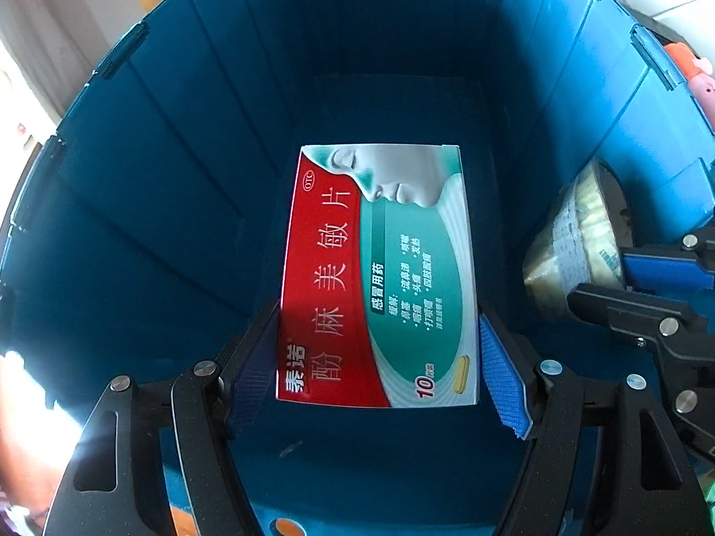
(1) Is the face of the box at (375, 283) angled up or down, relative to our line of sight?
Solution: Up
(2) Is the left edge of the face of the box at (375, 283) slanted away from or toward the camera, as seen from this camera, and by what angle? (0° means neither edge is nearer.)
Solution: 1 deg away
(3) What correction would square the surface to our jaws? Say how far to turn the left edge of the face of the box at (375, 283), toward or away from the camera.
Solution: Turn it 1 deg toward the camera
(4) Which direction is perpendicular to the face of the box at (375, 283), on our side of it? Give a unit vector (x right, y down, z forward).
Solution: (-0.07, -0.29, -0.96)
